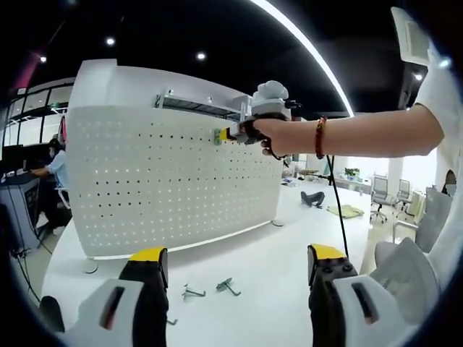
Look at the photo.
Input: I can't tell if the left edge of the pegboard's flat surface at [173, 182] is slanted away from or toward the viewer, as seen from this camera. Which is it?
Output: Toward.
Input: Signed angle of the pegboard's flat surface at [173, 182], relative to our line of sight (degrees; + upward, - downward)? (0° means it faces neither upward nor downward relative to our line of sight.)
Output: -13
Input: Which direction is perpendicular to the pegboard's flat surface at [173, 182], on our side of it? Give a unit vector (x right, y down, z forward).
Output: [0.60, 0.16, -0.79]
